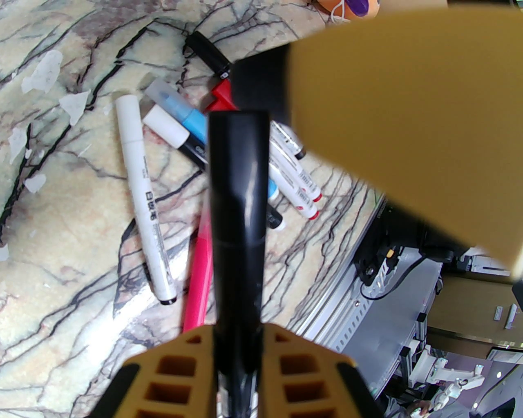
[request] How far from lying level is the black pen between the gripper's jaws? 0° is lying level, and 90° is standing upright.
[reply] 12°
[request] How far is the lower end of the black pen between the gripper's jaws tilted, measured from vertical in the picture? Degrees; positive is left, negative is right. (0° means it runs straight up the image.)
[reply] 0
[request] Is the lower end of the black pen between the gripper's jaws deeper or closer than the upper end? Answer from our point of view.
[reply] Deeper
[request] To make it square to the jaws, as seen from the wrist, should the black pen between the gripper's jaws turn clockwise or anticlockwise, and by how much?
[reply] Turn it clockwise by 1°
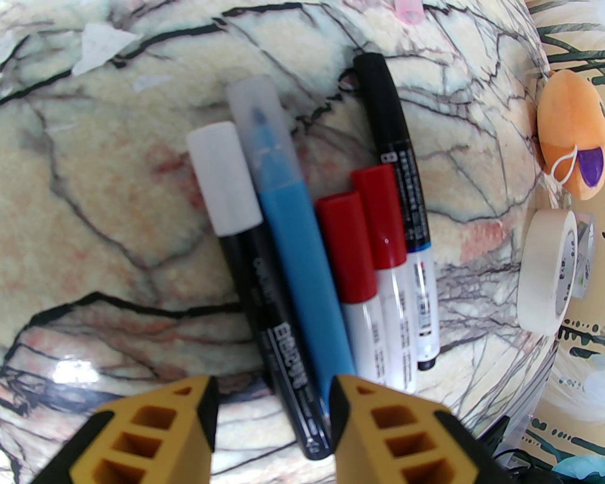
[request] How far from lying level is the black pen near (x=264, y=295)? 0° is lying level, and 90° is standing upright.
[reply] 2°
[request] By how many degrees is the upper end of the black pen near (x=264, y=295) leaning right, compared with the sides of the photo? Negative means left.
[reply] -19
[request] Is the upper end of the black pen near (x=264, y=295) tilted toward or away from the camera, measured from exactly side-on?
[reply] Toward
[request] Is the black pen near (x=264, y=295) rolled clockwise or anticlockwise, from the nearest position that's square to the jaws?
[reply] Anticlockwise
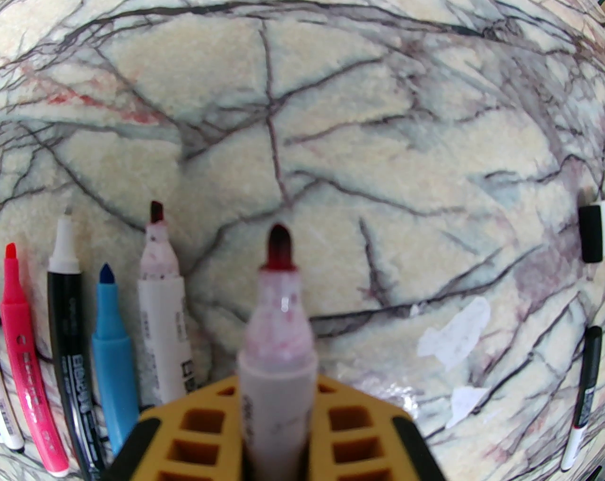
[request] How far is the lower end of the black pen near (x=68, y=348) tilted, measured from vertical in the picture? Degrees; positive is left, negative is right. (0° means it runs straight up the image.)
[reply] -6
